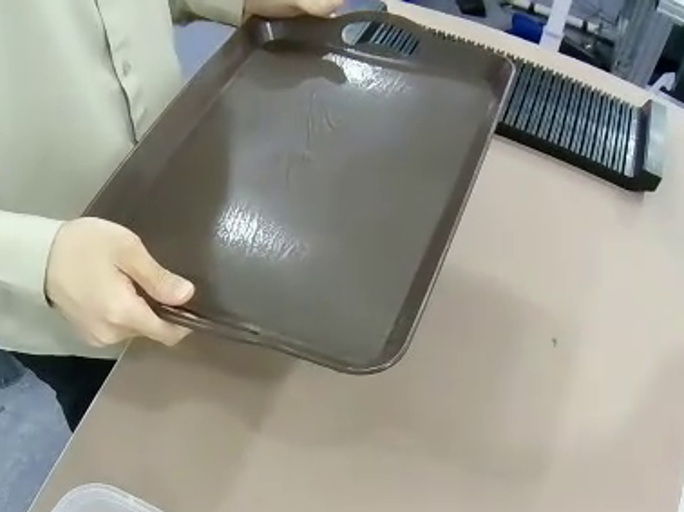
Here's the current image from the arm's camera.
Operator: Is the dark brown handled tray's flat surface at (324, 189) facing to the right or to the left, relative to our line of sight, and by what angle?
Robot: Left by 5 deg.
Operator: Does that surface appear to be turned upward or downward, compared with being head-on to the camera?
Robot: Up.
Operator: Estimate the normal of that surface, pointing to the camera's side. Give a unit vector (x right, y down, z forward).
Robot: [-0.04, -0.61, -0.79]
